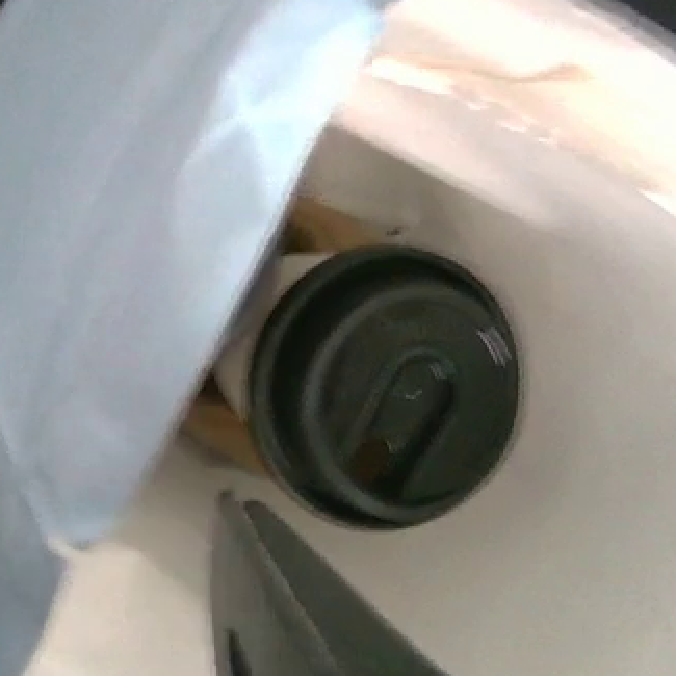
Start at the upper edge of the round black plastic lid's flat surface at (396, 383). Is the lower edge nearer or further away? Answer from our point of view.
further away
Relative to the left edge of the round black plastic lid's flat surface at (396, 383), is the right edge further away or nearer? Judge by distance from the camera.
further away
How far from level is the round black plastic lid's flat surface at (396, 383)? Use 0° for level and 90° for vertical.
9 degrees
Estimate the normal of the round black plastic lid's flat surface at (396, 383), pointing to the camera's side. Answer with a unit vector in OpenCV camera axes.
(0.44, 0.27, -0.86)
